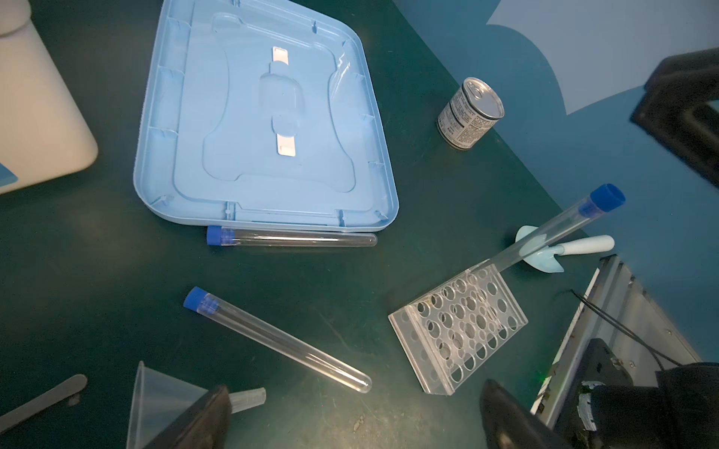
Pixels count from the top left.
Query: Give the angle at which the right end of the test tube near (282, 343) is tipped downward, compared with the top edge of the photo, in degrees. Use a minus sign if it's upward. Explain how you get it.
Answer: Ends: right (371, 387); left (187, 295)
Result: 27
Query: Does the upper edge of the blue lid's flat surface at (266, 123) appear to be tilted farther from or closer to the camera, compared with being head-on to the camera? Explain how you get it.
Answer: Normal (right, down, forward): x=0.39, y=-0.45, z=-0.80
Result: farther from the camera
